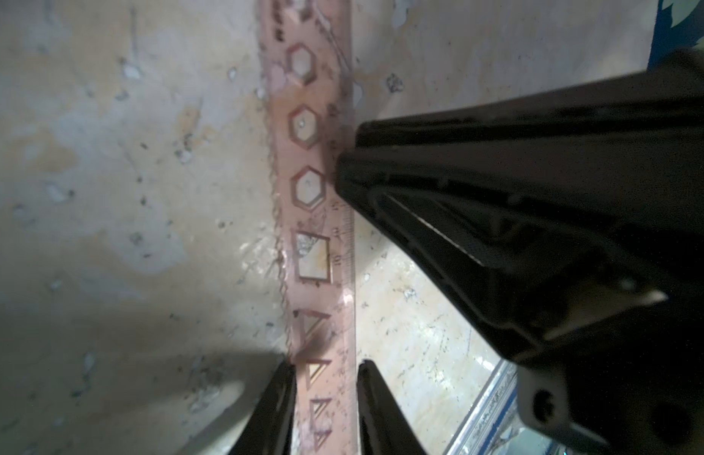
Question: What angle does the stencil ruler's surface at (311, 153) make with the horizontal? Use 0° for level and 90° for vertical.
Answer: 0 degrees

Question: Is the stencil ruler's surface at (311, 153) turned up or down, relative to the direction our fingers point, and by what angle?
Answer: up by 12 degrees

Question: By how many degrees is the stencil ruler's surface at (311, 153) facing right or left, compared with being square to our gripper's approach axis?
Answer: right by 34 degrees

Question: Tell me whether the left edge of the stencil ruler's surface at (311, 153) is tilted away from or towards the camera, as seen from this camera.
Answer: towards

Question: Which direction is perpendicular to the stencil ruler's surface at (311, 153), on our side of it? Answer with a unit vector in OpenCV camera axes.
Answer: x=0.61, y=0.20, z=-0.77

